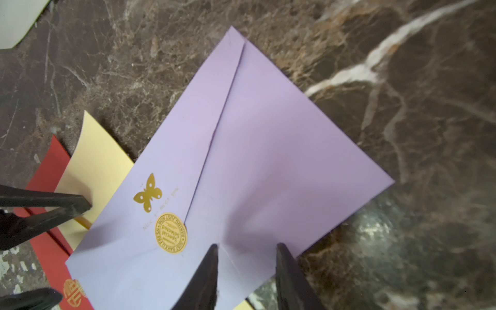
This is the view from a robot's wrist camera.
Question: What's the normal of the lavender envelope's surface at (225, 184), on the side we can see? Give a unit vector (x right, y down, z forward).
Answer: x=-0.28, y=0.06, z=-0.96

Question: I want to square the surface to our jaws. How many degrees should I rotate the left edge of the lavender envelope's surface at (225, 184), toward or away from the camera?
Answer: turn it 17° toward the camera

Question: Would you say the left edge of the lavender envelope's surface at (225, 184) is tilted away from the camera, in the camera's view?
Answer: yes

